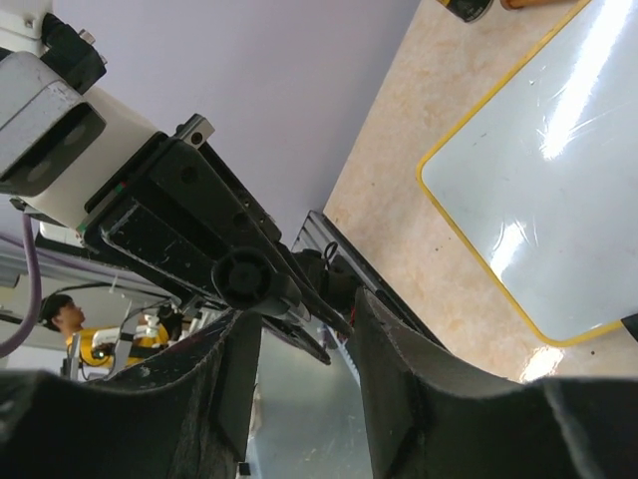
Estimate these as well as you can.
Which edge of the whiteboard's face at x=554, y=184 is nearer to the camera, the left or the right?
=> right
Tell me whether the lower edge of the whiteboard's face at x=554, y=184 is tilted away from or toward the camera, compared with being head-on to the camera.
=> away
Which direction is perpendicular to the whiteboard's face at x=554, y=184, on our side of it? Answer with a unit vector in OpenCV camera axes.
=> x=-0.66, y=0.27, z=-0.70
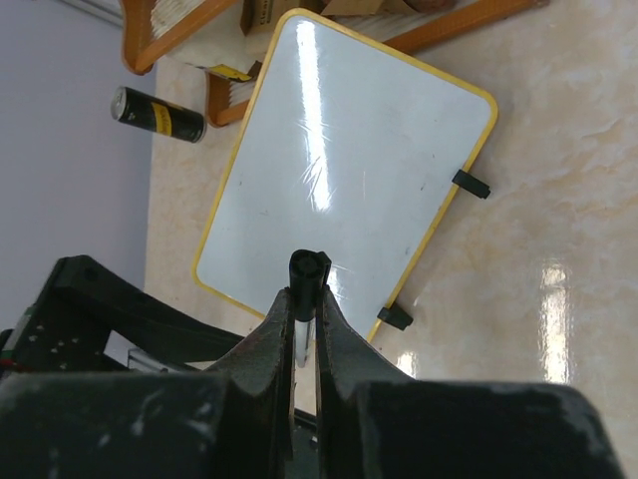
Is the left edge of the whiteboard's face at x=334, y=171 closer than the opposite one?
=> no
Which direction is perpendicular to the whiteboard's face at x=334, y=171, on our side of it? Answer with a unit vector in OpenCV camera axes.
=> x=-0.18, y=0.27, z=-0.94
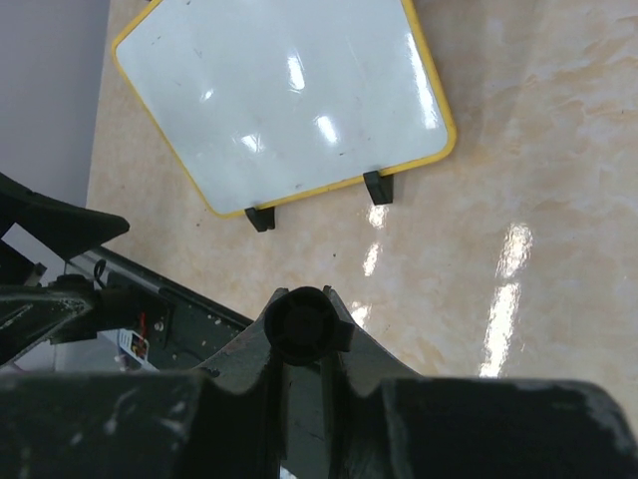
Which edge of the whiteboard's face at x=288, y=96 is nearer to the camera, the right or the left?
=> right
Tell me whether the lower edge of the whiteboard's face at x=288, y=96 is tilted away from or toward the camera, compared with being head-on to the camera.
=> away
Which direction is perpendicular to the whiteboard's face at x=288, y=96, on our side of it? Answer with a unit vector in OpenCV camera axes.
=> x=-0.45, y=0.56, z=-0.70
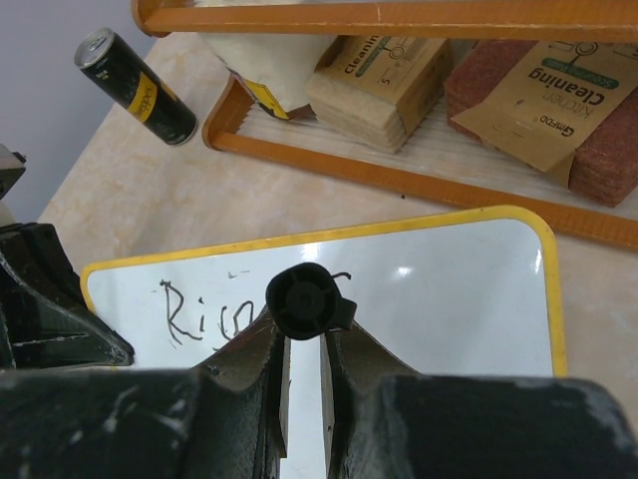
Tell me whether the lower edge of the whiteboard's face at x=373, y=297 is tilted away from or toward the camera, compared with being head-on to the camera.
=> away
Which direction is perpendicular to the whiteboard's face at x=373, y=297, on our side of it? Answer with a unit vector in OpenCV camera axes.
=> x=-0.36, y=0.25, z=-0.90
